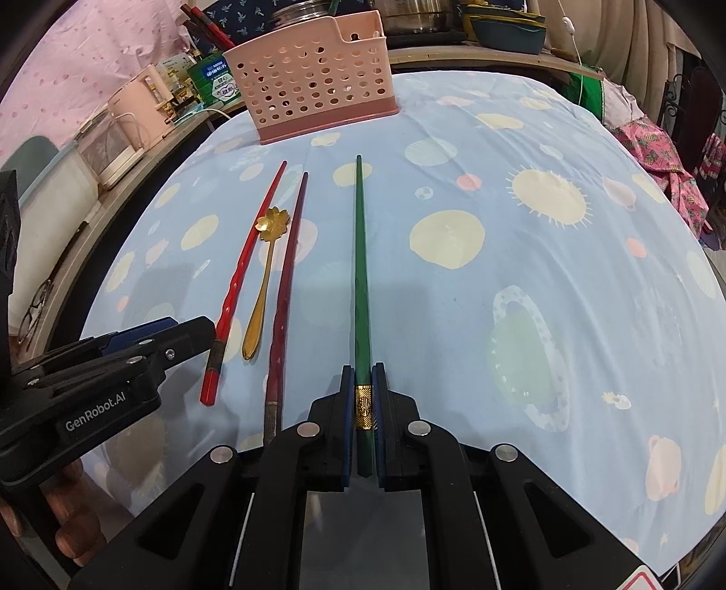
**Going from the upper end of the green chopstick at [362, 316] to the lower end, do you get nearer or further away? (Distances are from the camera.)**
Nearer.

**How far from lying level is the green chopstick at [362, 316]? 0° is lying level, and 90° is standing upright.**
2 deg.

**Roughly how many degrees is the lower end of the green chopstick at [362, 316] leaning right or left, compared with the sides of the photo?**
1 deg right.

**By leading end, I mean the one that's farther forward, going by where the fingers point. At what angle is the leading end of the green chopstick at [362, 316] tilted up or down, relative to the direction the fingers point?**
41 deg up.

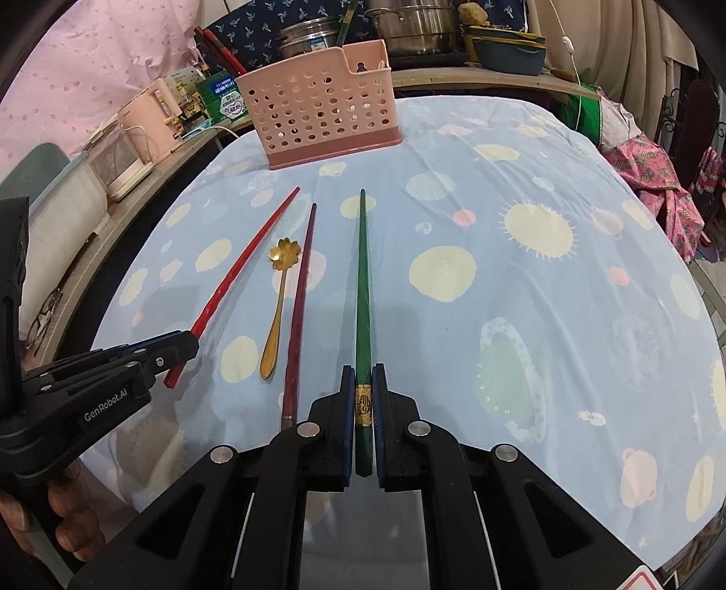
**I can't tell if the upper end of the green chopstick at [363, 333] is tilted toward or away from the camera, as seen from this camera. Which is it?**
Away from the camera.

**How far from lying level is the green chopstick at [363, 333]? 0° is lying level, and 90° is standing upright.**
12 deg.

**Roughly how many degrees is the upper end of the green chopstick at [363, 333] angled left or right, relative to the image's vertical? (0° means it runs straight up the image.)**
0 deg.

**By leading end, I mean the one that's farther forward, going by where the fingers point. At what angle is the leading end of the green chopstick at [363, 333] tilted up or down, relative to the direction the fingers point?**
28 deg up.

